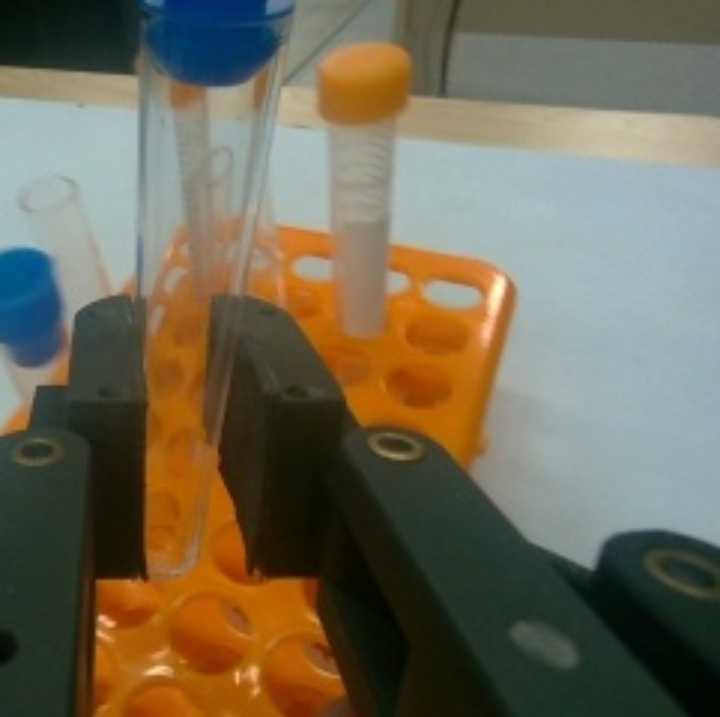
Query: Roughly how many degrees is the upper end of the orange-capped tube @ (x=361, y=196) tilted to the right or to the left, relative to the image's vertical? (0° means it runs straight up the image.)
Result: Right by 1 degree
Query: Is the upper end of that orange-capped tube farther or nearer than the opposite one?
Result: Nearer
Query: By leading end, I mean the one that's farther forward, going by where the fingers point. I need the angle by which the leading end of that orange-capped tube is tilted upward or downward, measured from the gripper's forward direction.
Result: Down by 61 degrees
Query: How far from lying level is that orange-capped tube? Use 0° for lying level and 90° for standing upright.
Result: 85 degrees
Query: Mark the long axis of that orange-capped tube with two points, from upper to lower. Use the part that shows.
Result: (x=364, y=43) and (x=358, y=336)
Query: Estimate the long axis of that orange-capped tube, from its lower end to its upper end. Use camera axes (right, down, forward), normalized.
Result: x=0.02, y=-0.66, z=-0.75
